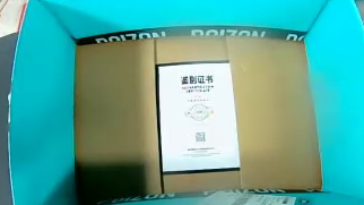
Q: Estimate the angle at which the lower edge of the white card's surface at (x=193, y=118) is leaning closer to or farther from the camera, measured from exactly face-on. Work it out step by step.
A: Normal (right, down, forward): [-0.06, -0.22, -0.97]
Result: 9 degrees closer to the camera.
